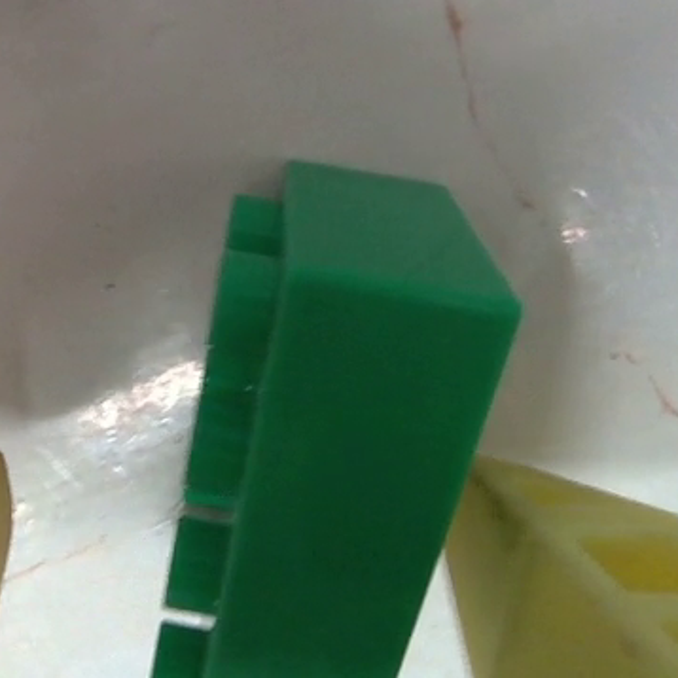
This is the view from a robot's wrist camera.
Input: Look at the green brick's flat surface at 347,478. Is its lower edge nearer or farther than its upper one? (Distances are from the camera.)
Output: farther
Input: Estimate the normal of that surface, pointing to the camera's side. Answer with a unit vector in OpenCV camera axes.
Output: [0.06, 0.51, -0.86]
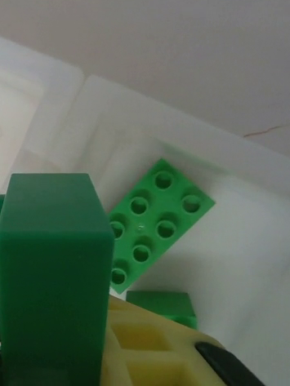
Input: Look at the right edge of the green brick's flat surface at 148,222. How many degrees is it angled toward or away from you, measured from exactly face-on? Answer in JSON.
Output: {"direction": "none", "degrees": 0}
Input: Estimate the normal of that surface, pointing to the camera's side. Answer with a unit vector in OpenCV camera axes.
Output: [-0.02, -0.02, -1.00]
